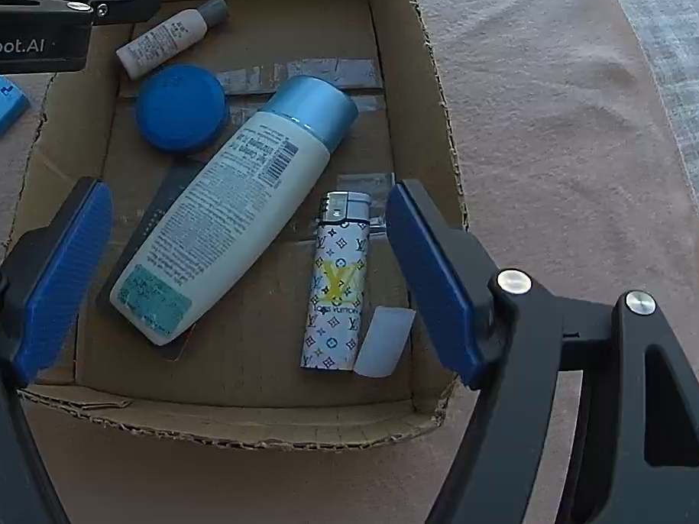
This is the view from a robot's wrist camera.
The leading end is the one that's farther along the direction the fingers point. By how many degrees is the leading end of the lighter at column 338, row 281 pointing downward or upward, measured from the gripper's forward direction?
41 deg upward

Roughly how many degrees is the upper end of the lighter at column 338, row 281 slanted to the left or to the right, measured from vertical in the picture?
6 deg to the right

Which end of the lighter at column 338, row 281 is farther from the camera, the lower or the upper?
the upper end

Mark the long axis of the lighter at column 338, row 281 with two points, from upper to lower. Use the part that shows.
column 345, row 191 and column 328, row 370

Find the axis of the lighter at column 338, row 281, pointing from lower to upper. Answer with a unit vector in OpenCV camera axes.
[0.06, -0.98, 0.19]

